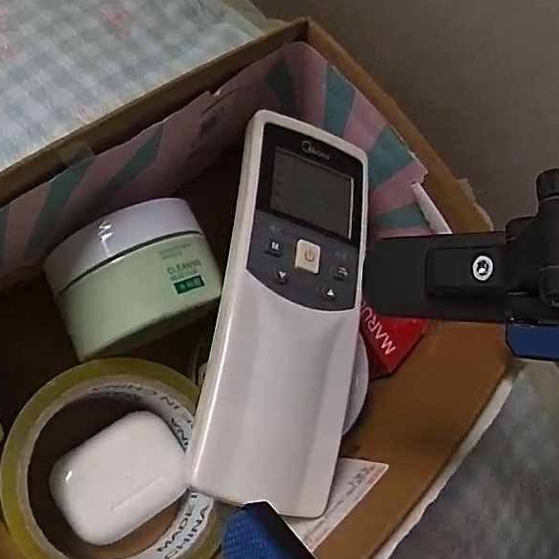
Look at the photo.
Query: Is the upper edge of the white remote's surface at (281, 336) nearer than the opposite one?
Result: No
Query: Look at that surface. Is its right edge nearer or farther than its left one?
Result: Farther
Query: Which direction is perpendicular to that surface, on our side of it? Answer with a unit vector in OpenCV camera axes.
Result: [0.45, -0.29, -0.84]
